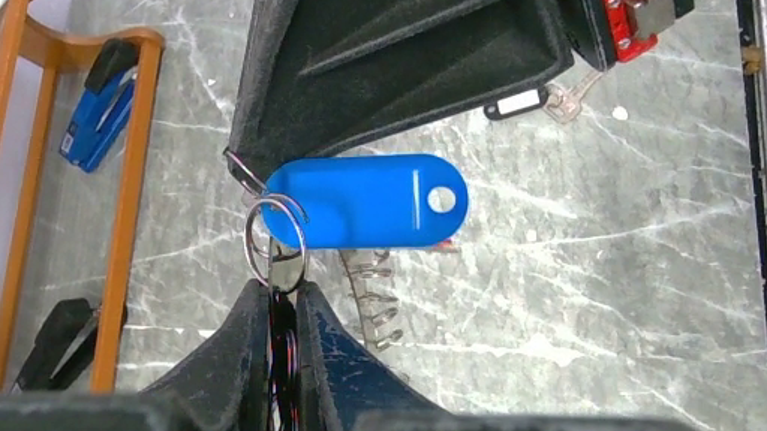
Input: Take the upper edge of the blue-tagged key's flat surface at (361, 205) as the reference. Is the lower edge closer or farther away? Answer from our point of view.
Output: Farther away
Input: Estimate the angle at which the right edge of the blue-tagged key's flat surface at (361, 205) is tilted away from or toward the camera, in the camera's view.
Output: 15° toward
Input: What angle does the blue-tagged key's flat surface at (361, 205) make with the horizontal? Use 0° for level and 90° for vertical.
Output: 23°
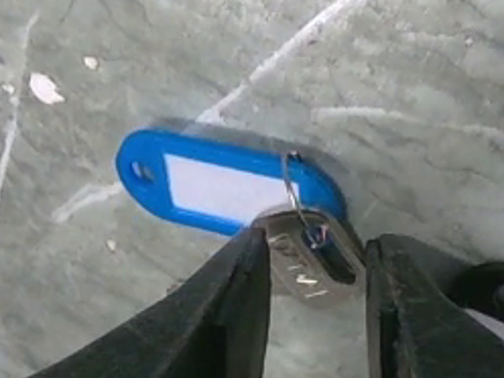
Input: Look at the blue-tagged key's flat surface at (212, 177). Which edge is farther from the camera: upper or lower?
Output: Lower
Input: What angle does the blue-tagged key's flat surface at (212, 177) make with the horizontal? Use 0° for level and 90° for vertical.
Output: 1°
